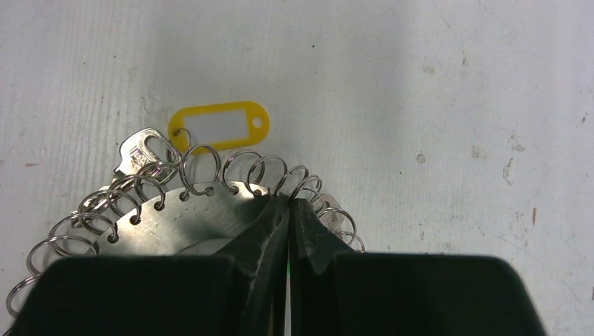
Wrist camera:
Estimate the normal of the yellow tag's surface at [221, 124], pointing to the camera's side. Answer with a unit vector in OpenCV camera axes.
x=0.33, y=-0.05, z=-0.94
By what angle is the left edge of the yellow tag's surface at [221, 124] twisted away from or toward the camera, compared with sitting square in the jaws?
19° toward the camera.
